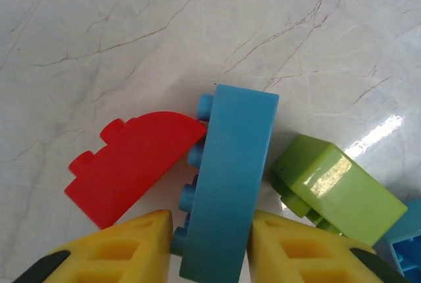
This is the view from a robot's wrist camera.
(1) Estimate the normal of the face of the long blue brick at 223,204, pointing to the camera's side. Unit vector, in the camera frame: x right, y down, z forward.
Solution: (-0.09, 0.10, -0.99)
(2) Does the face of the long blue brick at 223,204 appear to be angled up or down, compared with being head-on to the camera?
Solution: Down
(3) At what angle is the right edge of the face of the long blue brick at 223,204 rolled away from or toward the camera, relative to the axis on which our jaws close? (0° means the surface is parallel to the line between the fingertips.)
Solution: Toward by 6°
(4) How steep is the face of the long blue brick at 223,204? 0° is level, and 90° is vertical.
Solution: 4°
